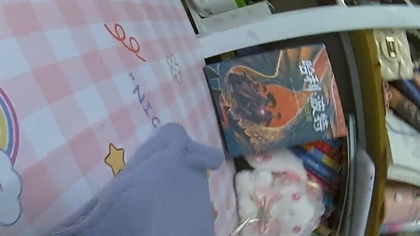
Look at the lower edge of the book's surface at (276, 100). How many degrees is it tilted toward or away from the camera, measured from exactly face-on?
Toward by 5 degrees
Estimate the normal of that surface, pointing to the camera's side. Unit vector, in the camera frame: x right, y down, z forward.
(-0.04, -0.02, -1.00)
